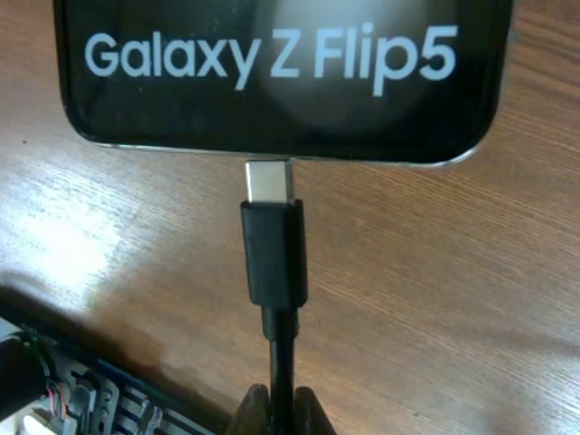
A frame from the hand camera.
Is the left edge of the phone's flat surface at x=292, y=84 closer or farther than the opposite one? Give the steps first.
Normal (right, down, forward): x=-0.25, y=0.19, z=-0.95
Result: farther
